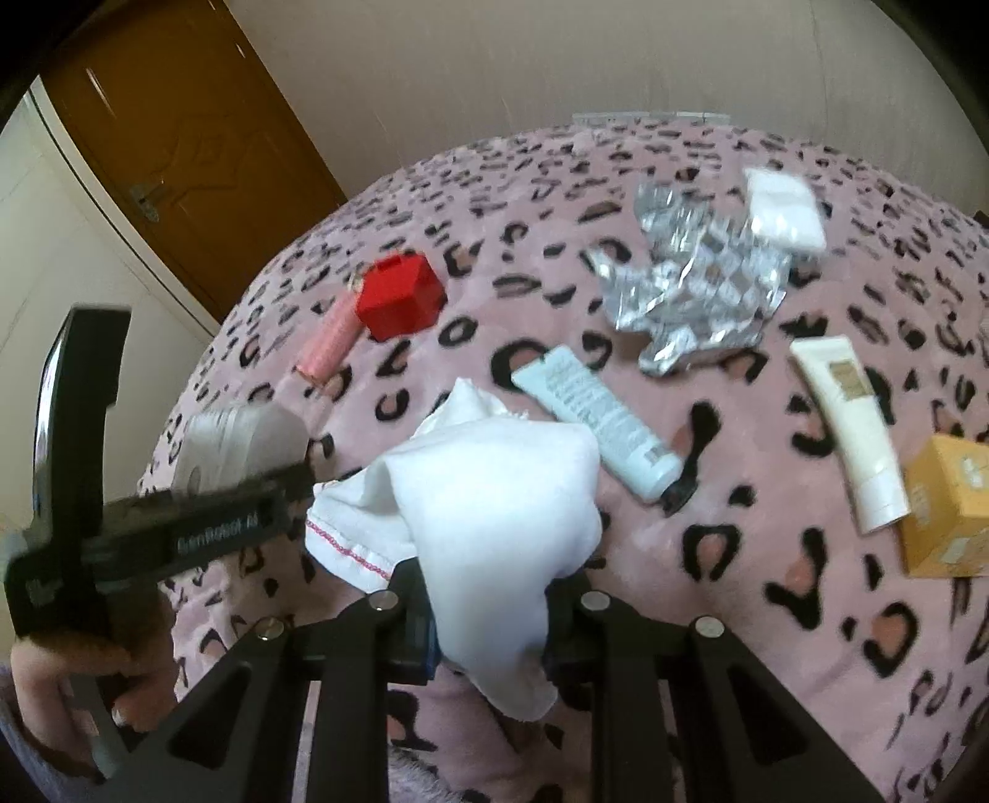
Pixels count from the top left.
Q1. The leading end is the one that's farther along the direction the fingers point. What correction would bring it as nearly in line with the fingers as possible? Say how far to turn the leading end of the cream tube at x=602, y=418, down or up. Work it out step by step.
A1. Ends: upper x=533, y=350; lower x=667, y=488
Axis, lower to upper (right, down, forward): [-0.41, -0.56, 0.72]
Fingers: [-0.02, -0.19, 0.98]
Result: Turn it 26 degrees down

